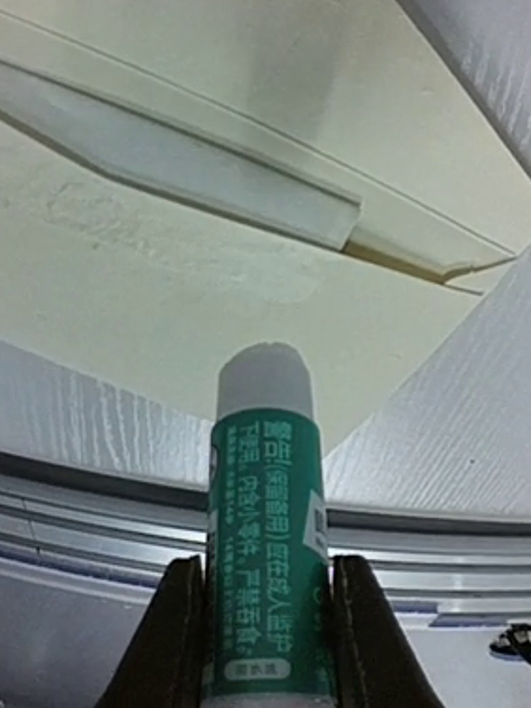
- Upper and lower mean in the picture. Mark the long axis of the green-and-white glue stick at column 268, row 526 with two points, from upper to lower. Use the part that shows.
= column 258, row 345 and column 279, row 707
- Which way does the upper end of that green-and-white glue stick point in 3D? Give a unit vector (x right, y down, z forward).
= (-0.05, -0.76, 0.64)
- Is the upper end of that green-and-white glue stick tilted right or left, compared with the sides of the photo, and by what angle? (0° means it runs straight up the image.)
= 3 deg left
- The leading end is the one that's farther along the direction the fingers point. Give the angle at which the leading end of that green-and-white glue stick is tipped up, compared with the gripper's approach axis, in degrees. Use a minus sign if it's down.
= 15
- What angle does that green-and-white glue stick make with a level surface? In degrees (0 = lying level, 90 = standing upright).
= 82 deg
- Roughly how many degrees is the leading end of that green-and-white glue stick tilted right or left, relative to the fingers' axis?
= 3 deg left
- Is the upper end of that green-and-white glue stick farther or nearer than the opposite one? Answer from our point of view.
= farther
